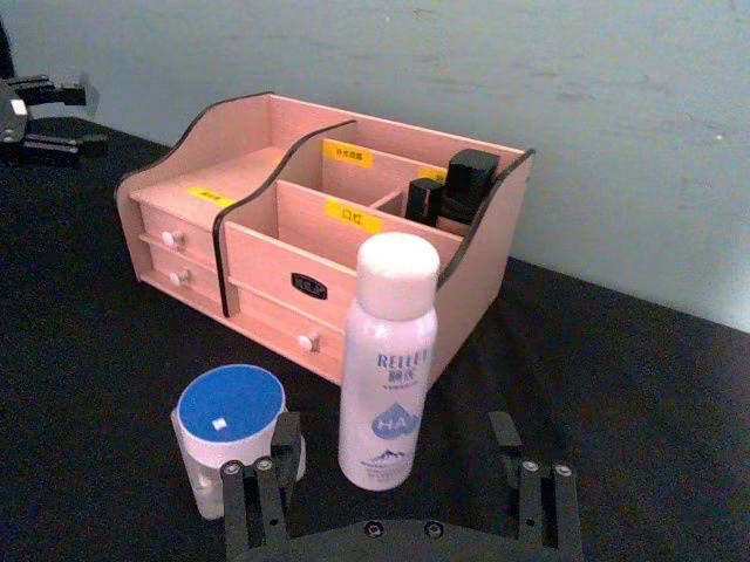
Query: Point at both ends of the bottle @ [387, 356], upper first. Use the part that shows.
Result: [403, 233] and [369, 489]
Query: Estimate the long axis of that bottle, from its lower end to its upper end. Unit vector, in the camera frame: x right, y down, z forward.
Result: x=0.09, y=-0.86, z=-0.50
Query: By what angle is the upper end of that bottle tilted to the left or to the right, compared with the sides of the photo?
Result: 7 degrees right.
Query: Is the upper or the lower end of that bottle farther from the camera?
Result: Lower.
